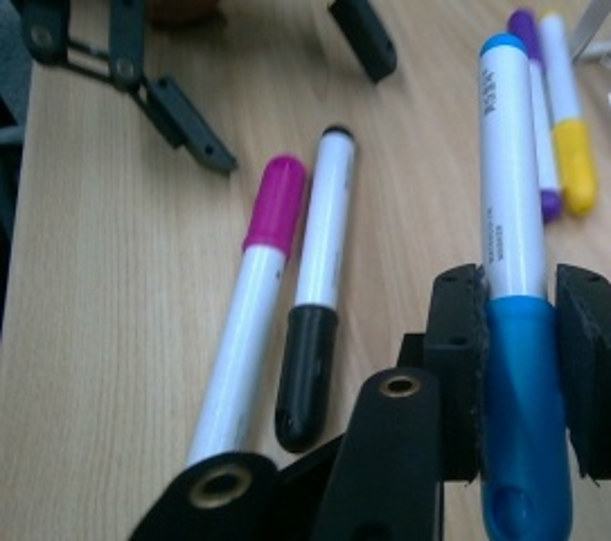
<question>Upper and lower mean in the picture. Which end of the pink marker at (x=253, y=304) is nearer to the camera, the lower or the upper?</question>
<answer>Lower</answer>
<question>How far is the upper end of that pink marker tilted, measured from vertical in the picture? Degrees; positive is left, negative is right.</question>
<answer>-13</answer>
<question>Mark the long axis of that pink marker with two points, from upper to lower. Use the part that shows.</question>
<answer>(x=289, y=155) and (x=214, y=467)</answer>
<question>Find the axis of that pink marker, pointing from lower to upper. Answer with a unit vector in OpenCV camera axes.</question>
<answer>x=0.16, y=-0.88, z=0.44</answer>
